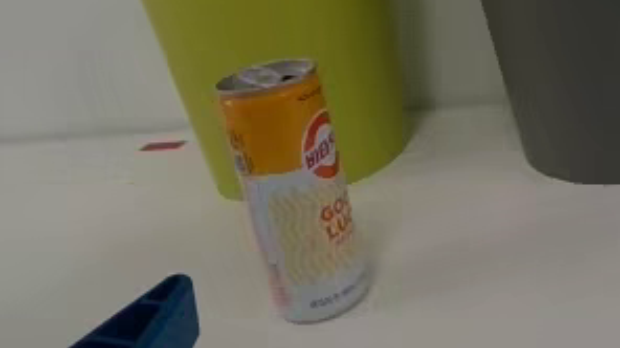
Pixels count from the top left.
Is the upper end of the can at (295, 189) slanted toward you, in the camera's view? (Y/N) Y
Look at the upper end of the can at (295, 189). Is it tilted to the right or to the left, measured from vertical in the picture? left
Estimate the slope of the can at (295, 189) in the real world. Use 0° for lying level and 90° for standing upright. 89 deg
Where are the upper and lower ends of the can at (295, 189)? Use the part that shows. (261, 64) and (331, 316)
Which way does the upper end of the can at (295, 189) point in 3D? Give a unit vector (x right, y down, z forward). [-0.25, -0.90, -0.35]
